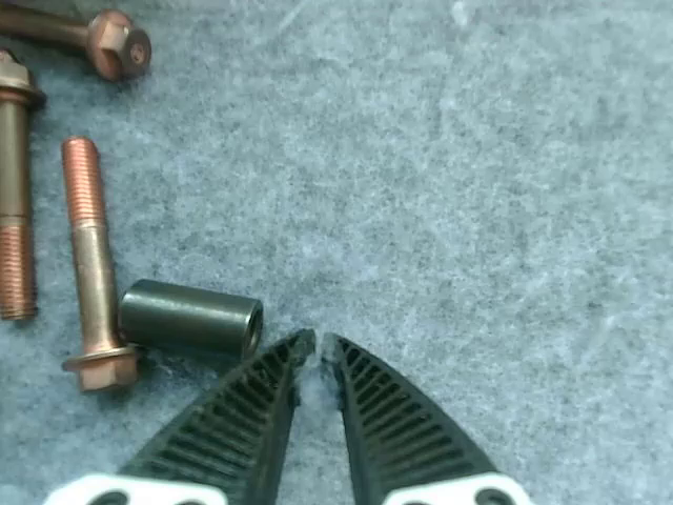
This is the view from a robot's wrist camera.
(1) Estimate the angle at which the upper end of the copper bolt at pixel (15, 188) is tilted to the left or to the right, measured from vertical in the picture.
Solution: 0 degrees
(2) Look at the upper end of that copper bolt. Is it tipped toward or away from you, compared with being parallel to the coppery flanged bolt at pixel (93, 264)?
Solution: Toward
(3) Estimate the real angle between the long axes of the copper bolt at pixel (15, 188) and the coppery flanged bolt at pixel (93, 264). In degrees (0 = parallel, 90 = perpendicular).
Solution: 14 degrees
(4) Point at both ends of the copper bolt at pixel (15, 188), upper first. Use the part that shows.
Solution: (17, 51) and (16, 319)
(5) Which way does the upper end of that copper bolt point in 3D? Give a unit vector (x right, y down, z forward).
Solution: x=-0.05, y=-1.00, z=0.06
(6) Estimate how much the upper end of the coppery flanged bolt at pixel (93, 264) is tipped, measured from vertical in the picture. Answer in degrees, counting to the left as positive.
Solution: 6
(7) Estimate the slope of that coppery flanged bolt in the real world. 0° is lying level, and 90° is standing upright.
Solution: 5 degrees
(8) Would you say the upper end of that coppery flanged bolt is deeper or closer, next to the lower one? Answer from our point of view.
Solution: Deeper
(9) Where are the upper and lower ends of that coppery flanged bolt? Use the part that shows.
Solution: (79, 137) and (106, 389)
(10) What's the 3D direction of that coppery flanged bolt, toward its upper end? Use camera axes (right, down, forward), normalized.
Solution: x=-0.22, y=-0.95, z=0.24
